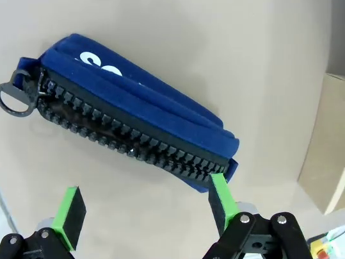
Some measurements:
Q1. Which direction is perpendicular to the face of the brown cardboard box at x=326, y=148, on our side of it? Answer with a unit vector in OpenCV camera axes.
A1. (-0.99, 0.04, -0.12)

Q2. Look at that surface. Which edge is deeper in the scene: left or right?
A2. left

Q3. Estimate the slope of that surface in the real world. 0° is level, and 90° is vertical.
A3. 90°

